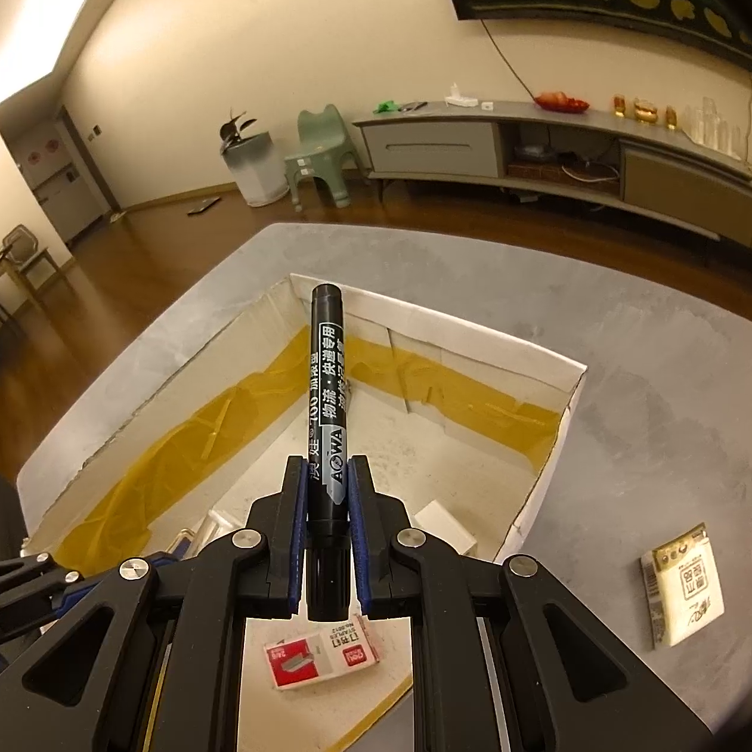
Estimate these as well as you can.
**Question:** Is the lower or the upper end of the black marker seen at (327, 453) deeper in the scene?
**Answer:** upper

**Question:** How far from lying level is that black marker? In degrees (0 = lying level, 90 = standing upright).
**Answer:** 10°

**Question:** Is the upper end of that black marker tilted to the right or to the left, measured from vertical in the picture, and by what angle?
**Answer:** 0°

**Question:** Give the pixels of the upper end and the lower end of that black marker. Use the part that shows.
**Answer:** (327, 284) and (327, 621)

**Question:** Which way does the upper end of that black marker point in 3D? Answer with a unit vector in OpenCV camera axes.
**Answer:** (-0.07, -0.85, 0.52)

